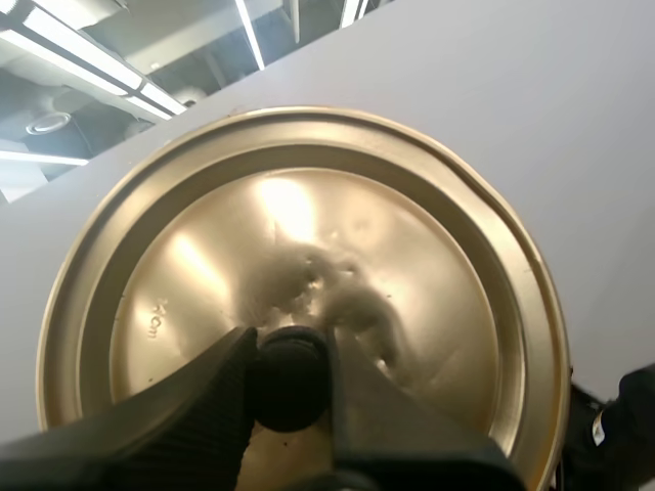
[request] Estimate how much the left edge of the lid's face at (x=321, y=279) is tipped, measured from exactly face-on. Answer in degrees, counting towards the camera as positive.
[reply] -5
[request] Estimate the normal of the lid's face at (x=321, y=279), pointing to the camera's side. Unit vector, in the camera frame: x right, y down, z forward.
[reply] [-0.07, -0.07, -1.00]
